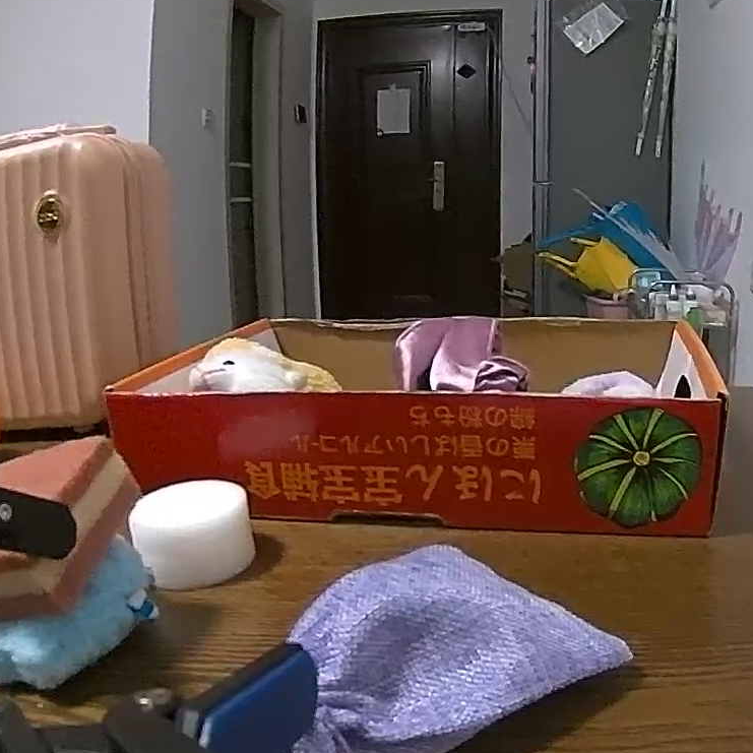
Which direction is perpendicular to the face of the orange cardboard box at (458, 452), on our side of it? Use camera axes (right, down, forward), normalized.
(-0.29, 0.28, -0.92)
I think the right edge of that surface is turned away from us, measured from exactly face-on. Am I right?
No.
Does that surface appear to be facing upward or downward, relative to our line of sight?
Downward.
